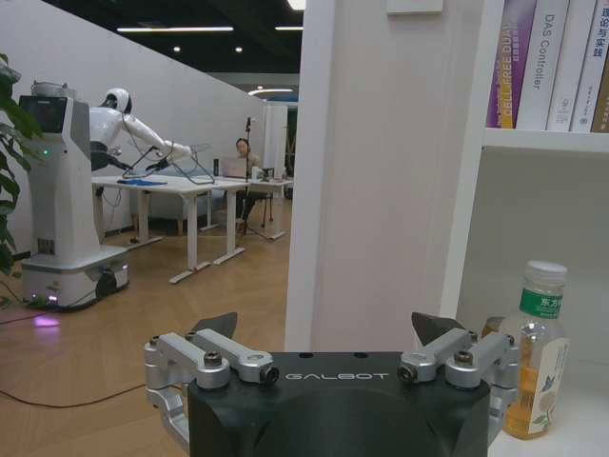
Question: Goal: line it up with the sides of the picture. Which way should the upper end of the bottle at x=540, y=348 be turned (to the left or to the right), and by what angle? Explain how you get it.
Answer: Ends: upper x=544, y=261; lower x=535, y=443
Result: Turn it to the left by 3 degrees

